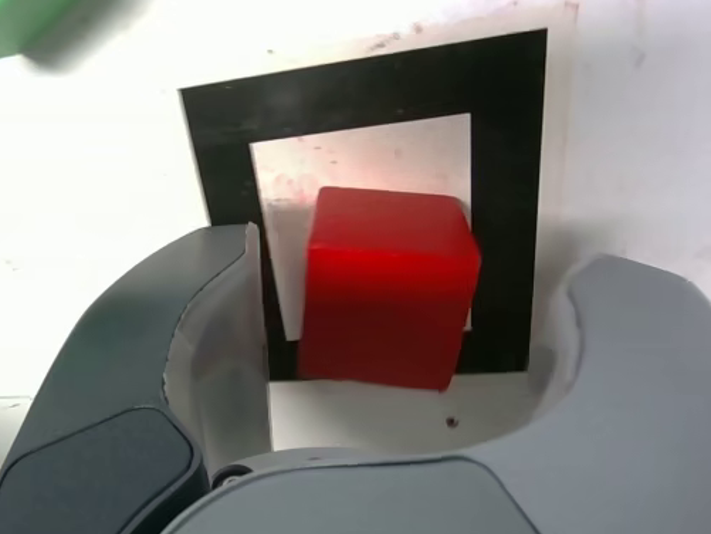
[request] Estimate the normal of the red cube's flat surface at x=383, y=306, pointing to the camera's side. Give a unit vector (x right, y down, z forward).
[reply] [-0.02, 0.48, -0.88]
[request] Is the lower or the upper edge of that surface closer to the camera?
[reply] upper
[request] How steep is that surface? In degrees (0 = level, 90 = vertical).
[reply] 1°
